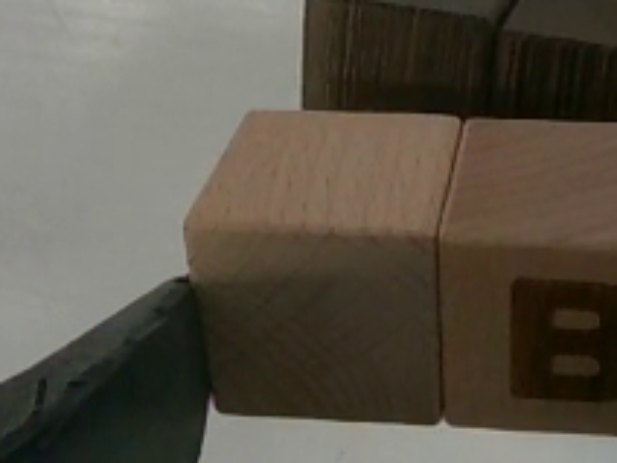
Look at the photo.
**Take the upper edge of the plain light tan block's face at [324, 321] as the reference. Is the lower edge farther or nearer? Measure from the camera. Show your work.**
Normal (right, down, forward): (-0.26, 0.46, -0.85)
Result: farther

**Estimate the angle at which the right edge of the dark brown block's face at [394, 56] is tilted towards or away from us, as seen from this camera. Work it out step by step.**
Normal (right, down, forward): (-0.32, 0.41, -0.85)
Result: towards by 16 degrees

